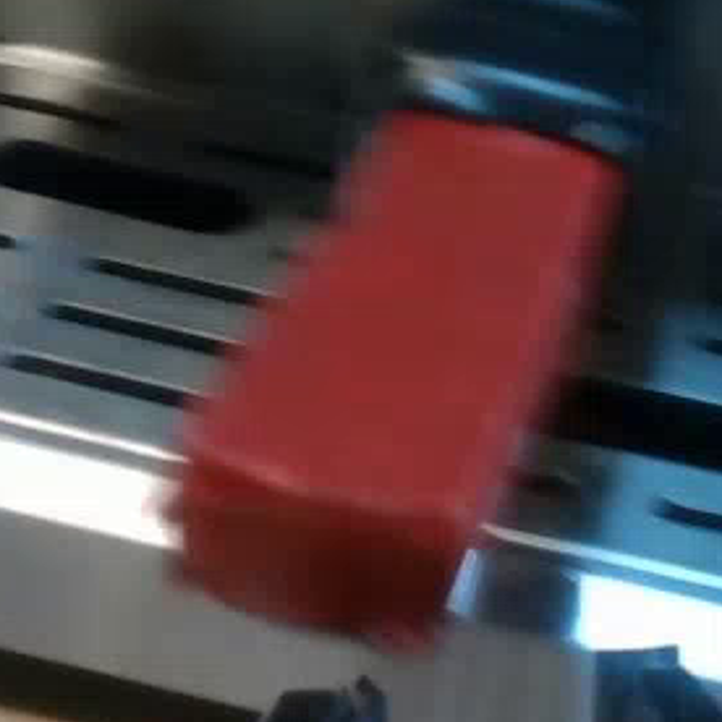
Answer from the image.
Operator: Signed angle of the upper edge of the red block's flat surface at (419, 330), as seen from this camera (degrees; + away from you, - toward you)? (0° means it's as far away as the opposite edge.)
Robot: 51
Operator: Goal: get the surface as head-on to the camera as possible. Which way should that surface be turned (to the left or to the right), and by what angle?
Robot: Turn it 7 degrees to the left
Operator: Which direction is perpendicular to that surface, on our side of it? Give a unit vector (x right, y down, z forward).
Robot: x=0.05, y=-0.76, z=-0.65
